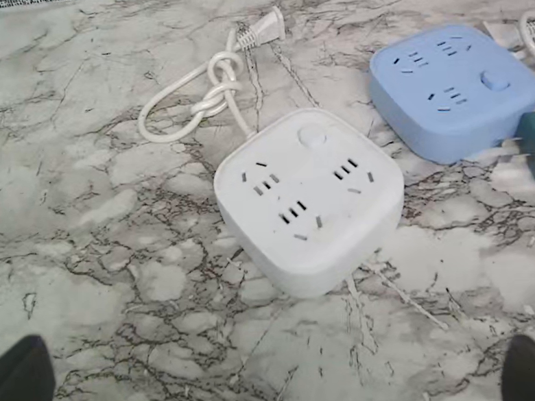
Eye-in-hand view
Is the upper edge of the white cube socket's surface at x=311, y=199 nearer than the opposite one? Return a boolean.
False
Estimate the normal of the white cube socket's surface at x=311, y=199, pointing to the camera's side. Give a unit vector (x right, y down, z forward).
[-0.12, -0.56, -0.82]
